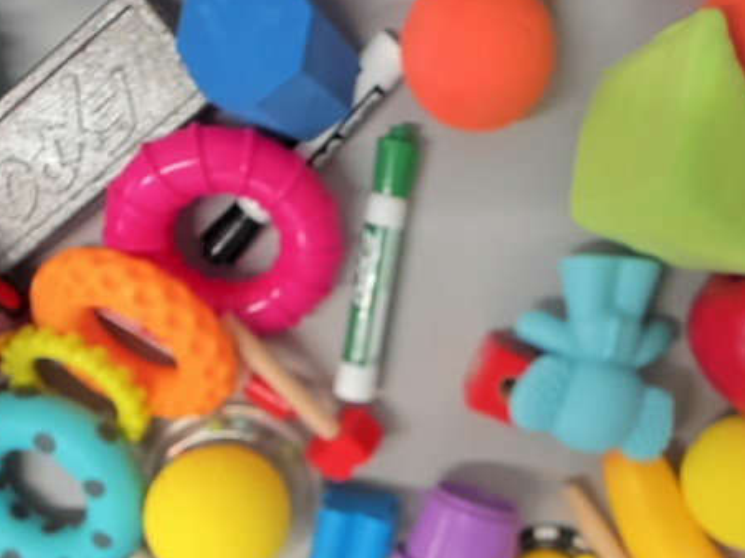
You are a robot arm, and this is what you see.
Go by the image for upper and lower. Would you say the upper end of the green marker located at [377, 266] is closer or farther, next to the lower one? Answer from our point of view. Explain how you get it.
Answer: Ends: upper [401, 123]; lower [353, 403]
Axis, lower to upper (right, down, forward): (0.17, -0.97, -0.19)
Result: Closer.
